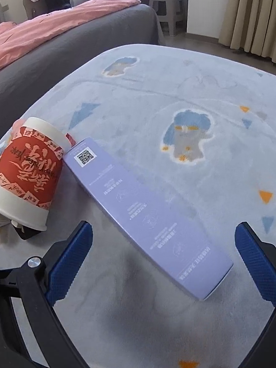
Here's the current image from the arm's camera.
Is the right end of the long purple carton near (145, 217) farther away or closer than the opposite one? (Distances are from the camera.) Closer.
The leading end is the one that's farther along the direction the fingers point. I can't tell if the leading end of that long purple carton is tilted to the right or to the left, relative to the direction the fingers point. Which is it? To the left.
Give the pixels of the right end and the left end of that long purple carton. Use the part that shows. (221, 283) and (74, 145)
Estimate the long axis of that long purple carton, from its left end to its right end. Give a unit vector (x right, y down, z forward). x=0.67, y=0.60, z=-0.44
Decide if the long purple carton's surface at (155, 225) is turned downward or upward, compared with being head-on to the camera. Upward.
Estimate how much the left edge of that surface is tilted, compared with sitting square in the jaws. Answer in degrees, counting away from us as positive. 1
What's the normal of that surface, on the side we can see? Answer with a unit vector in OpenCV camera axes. x=-0.13, y=-0.49, z=-0.86
